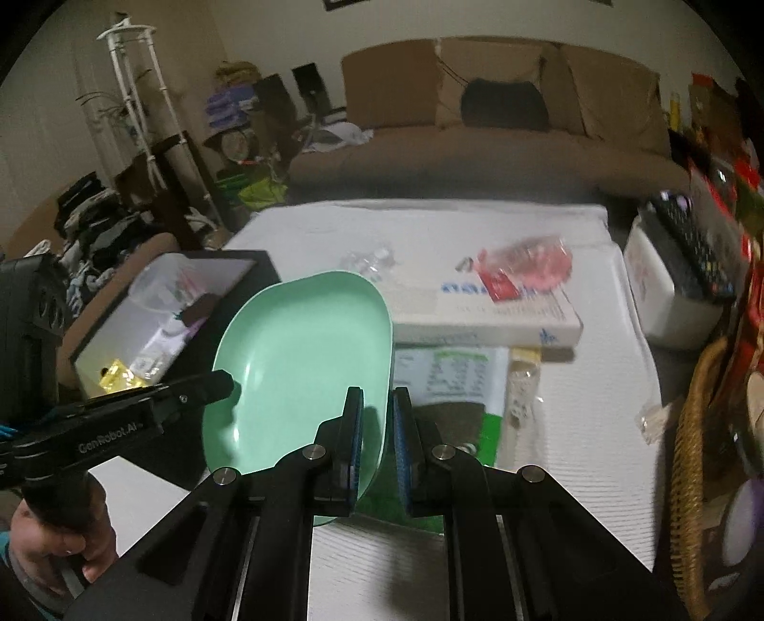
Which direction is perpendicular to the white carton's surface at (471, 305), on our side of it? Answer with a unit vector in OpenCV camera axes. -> x=-0.14, y=-0.86, z=-0.50
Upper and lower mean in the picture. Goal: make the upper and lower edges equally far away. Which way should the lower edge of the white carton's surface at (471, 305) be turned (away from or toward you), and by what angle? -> turn it away from me by 60 degrees
